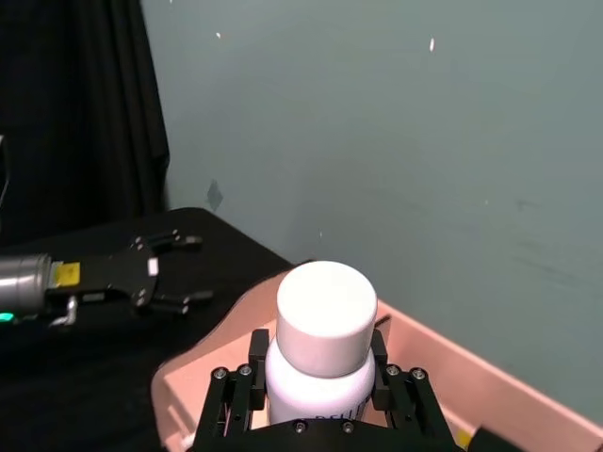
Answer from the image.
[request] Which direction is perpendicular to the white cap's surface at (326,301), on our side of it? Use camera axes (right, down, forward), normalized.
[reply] (-0.01, -0.83, -0.56)
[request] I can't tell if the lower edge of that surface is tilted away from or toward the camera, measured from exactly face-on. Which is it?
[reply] toward
